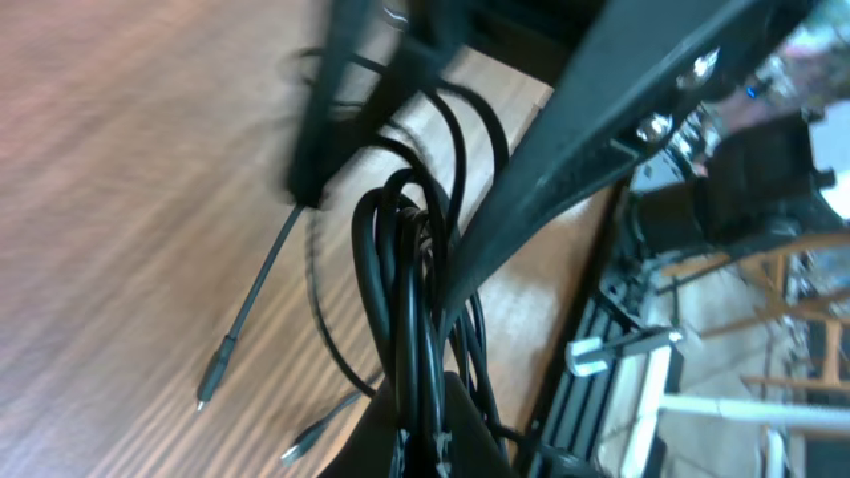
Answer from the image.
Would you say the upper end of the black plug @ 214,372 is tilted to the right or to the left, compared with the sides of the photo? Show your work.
Ends: upper 231,335; lower 197,410
Result: Right.

